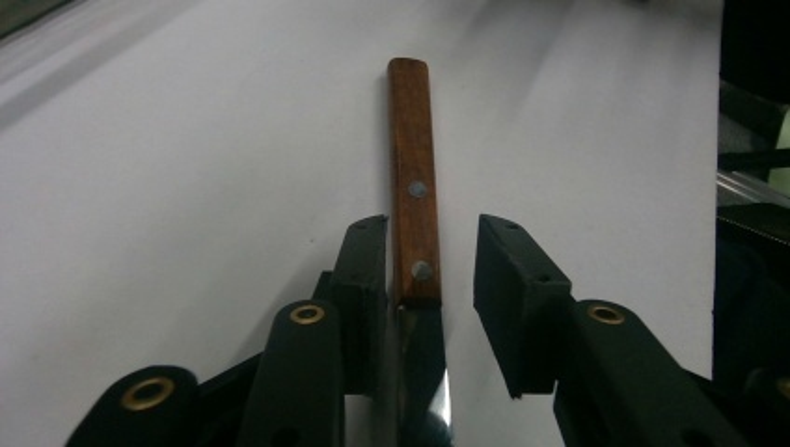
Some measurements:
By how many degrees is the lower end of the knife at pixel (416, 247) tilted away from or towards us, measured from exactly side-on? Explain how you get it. Ends: lower (424, 446); upper (408, 57)
Axis, upper to lower (right, down, forward): (0.01, 0.88, -0.48)
Result: 31° towards us.
